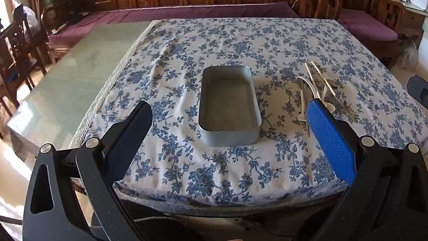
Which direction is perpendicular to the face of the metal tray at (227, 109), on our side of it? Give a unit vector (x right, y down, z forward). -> (-0.05, -0.61, -0.79)
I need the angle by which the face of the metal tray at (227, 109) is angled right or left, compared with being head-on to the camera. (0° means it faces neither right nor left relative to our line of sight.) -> 0°.
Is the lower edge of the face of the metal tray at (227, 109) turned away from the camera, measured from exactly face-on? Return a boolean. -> False
